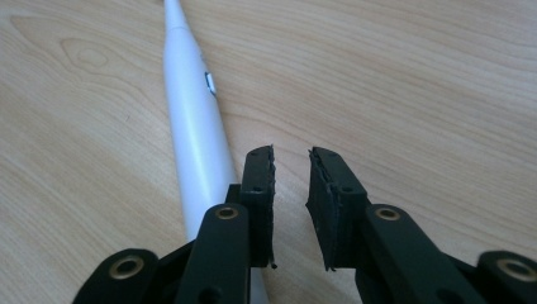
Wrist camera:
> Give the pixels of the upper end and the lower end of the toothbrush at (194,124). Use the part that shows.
(173,0) and (213,235)
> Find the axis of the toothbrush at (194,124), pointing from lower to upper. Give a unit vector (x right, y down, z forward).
[-0.25, -0.89, 0.38]
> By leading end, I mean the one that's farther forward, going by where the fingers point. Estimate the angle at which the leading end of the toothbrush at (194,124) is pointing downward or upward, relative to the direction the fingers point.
up by 49 degrees
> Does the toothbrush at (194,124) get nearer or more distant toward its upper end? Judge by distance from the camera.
more distant
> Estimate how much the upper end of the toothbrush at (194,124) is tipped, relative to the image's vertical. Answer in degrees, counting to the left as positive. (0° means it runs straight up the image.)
10
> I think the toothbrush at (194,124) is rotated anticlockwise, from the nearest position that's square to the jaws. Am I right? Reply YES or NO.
YES
